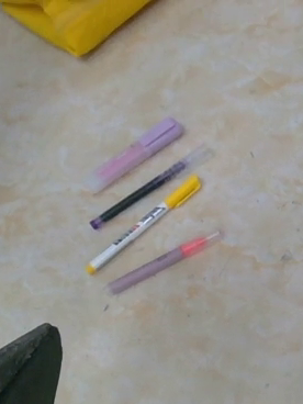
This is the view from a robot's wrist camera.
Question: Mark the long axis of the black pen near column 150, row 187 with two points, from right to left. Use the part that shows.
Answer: column 209, row 148 and column 91, row 226

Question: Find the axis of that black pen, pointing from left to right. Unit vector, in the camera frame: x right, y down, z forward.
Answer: [0.83, -0.55, 0.07]

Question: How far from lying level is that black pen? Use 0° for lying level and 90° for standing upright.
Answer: 2 degrees.

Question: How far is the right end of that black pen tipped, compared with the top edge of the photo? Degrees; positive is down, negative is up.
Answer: -34

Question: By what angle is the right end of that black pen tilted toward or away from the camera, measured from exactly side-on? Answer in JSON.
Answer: {"direction": "away", "degrees": 5}

